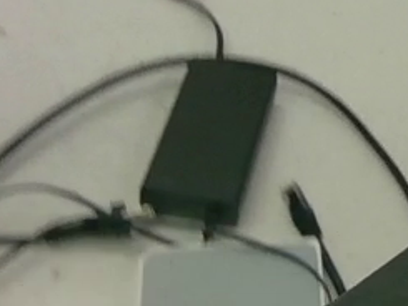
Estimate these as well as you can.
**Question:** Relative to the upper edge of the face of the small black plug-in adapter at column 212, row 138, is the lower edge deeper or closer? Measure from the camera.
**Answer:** closer

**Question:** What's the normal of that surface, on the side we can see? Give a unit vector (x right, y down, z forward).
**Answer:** (0.00, -0.48, -0.87)

